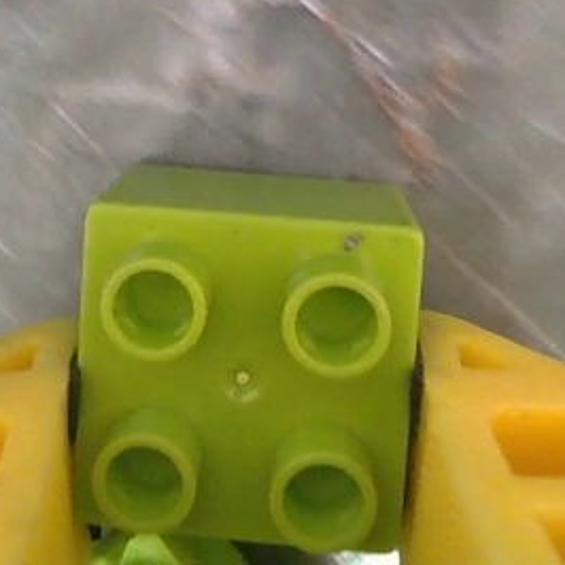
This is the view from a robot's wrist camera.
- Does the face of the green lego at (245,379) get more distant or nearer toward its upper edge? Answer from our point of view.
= nearer
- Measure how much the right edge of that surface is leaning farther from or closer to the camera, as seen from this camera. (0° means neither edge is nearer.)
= 3° closer
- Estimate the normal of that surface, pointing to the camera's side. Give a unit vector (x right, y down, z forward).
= (0.00, 0.25, -0.97)
